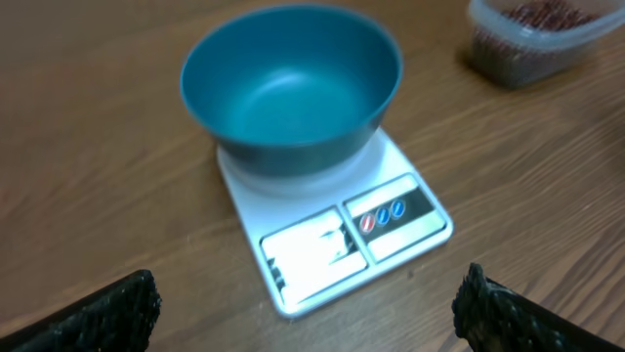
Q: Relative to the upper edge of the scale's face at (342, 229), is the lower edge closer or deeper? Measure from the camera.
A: Closer.
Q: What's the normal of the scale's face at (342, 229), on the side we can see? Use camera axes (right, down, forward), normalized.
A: [-0.01, -0.49, -0.87]
